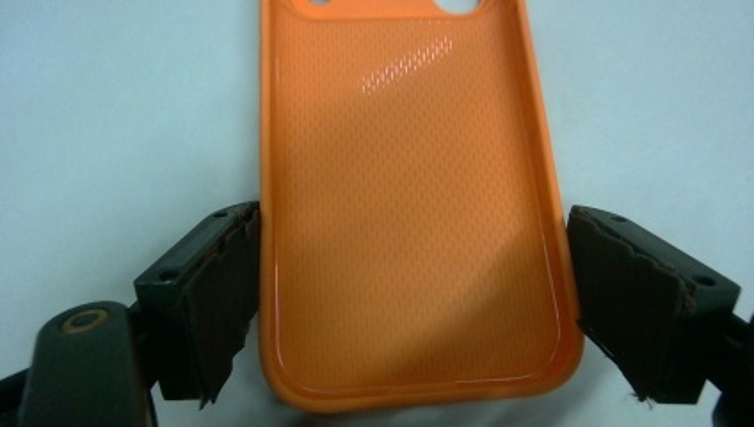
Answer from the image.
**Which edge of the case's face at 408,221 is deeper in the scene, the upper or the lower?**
Upper.

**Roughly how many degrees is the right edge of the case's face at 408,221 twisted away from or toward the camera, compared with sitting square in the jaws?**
0 deg.

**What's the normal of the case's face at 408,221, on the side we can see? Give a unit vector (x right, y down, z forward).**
x=0.01, y=-0.24, z=-0.97

